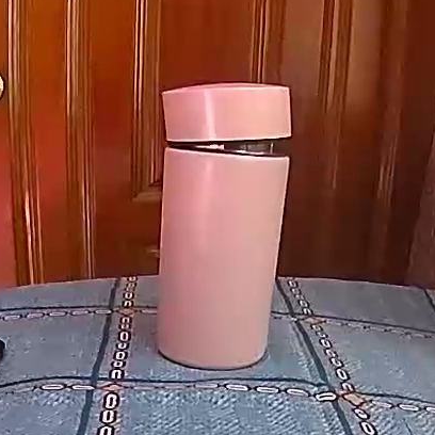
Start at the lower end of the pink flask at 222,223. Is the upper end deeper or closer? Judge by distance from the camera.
closer
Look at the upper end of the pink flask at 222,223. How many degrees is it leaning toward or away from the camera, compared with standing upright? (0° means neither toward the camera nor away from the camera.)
1 deg toward
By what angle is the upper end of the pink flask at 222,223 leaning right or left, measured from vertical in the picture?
6 deg right
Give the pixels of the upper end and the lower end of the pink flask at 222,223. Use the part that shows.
237,81 and 208,368
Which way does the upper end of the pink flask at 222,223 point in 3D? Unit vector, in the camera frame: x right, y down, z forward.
(0.09, -0.98, -0.19)
